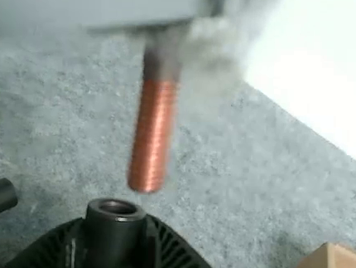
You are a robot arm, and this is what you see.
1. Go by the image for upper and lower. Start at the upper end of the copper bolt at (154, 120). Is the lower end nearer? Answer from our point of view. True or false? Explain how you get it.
Ends: lower (144, 192); upper (165, 45)
Axis, upper to lower (right, down, forward): (-0.15, 0.96, 0.24)
Result: False.
